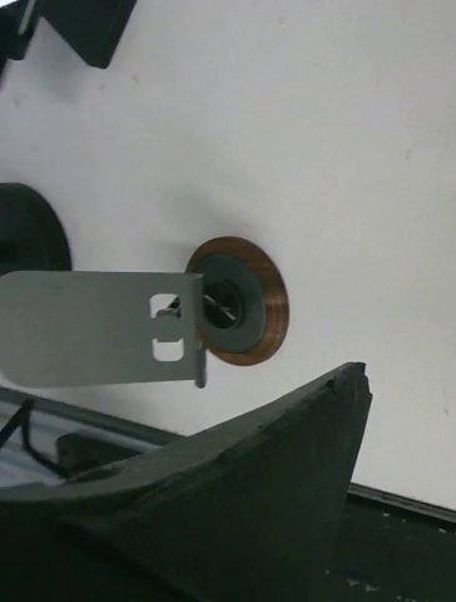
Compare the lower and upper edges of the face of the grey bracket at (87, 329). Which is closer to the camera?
the upper edge
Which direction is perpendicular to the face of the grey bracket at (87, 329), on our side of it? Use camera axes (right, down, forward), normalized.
[-0.06, 0.25, -0.97]
